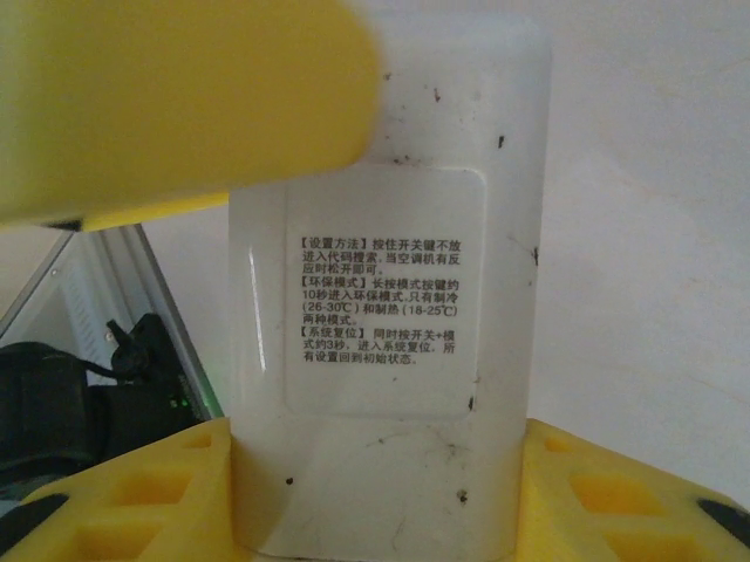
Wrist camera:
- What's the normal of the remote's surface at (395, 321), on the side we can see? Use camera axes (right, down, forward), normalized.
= [-0.03, 0.09, -1.00]
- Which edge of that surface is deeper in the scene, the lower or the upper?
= The lower edge.
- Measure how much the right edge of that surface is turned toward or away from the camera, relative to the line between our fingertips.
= Toward the camera by 2 deg.
